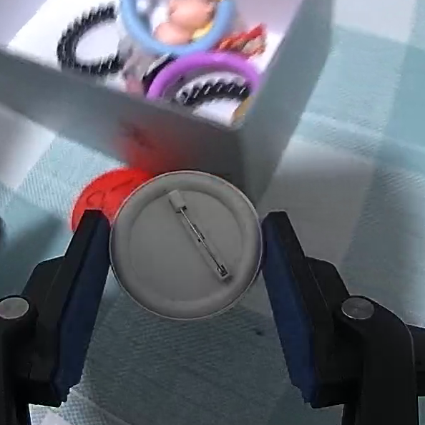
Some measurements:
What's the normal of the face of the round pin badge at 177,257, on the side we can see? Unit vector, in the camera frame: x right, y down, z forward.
(-0.03, -0.27, -0.96)

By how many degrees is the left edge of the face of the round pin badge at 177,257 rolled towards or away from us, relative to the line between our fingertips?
away by 5°

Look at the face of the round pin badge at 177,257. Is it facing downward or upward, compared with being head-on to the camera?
up

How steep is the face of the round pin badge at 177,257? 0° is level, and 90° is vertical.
9°

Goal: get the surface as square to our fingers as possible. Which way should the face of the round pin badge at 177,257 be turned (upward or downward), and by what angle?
turn it down by 44°

